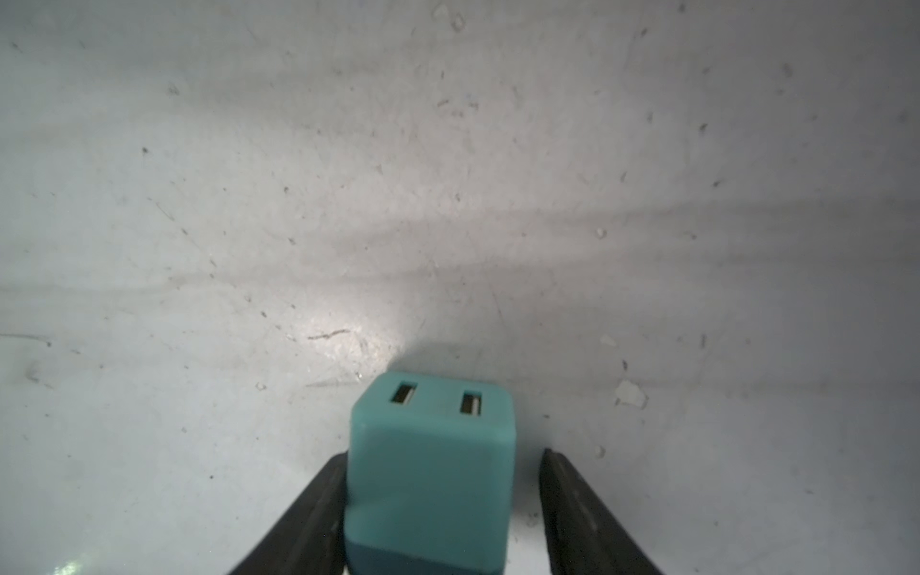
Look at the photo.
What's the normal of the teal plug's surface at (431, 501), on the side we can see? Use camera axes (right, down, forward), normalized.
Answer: x=-0.09, y=0.06, z=-0.99
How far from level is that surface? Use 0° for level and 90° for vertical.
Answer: 7°
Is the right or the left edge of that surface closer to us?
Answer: right
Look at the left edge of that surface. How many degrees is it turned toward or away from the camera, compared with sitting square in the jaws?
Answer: away by 7°
